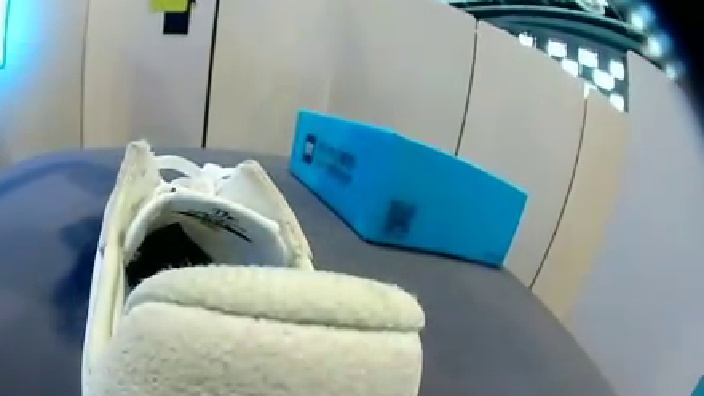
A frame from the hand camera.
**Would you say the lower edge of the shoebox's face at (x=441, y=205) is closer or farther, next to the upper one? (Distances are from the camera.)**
farther

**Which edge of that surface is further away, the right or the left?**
the right edge

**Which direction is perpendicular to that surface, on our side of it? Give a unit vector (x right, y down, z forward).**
[0.42, 0.31, -0.85]

